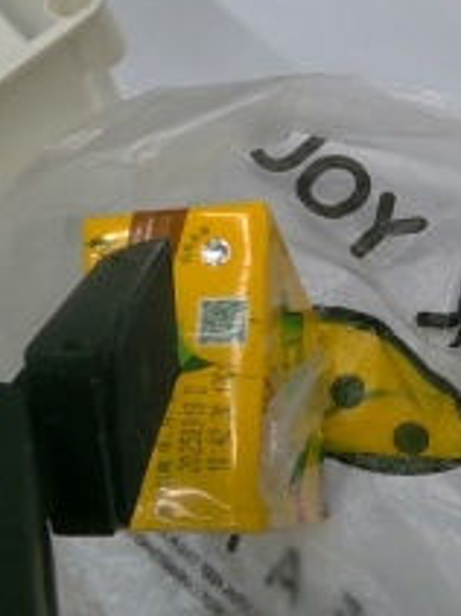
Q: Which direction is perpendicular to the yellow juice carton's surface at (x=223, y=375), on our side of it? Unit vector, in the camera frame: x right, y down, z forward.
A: [-0.19, -0.29, -0.94]
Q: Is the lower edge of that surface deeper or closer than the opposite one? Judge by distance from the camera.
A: Closer
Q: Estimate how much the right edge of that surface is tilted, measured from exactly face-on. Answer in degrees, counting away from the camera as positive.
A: -12
